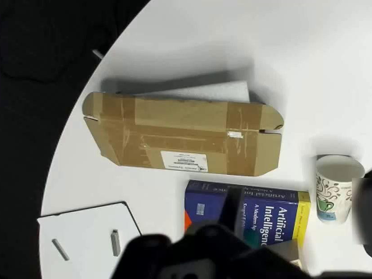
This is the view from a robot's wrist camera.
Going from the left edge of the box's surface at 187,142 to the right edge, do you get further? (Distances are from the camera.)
No

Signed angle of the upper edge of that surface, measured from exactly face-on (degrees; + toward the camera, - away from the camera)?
49

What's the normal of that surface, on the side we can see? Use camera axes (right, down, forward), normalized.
(-0.21, 0.73, -0.65)

